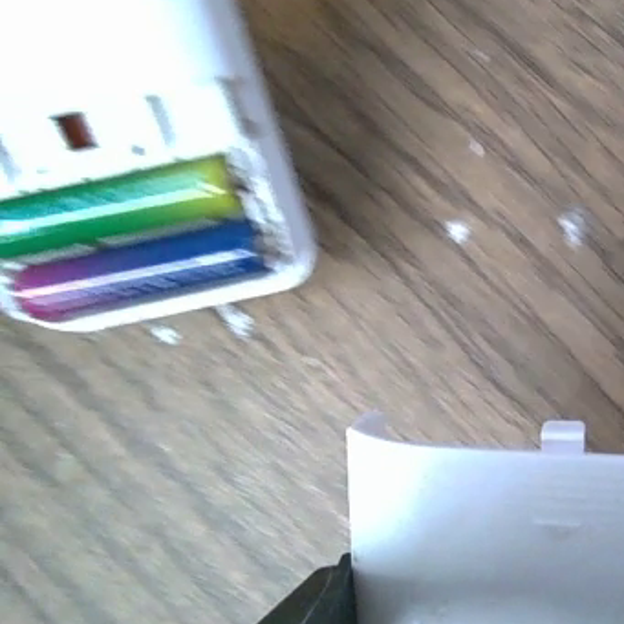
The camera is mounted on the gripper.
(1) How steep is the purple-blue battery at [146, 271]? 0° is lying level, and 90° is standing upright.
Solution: 8 degrees
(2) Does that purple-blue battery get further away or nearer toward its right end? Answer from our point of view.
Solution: nearer
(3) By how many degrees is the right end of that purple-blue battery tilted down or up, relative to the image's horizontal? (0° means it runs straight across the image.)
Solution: up by 13 degrees
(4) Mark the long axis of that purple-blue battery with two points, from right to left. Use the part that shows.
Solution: [259, 244] and [16, 302]
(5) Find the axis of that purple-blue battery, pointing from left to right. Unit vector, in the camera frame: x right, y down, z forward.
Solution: [0.92, -0.24, -0.31]
